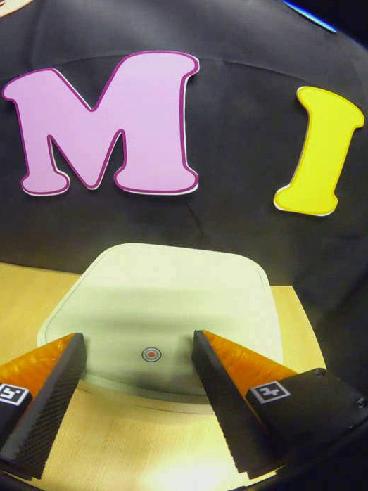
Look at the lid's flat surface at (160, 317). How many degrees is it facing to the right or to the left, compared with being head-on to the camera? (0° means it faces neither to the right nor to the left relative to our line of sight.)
1° to the right
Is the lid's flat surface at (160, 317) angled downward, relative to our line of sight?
No
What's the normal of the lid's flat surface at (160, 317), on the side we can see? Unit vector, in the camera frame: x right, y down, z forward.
(0.05, -0.86, -0.50)
